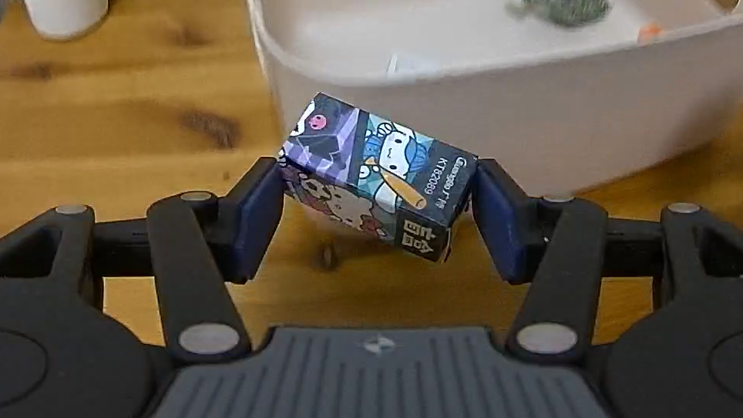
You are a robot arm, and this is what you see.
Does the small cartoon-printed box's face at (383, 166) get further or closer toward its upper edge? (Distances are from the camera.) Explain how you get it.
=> Normal (right, down, forward): (-0.03, -0.39, -0.92)
Result: Further
